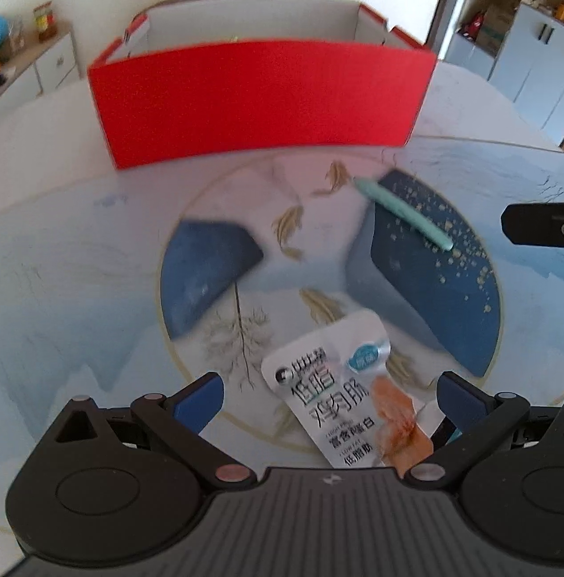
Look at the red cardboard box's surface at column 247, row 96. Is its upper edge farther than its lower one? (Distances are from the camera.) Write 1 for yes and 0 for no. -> 0
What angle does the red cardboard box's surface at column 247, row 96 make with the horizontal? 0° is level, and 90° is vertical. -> 87 deg
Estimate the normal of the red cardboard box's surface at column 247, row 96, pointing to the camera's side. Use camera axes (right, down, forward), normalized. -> (0.16, 0.88, -0.45)
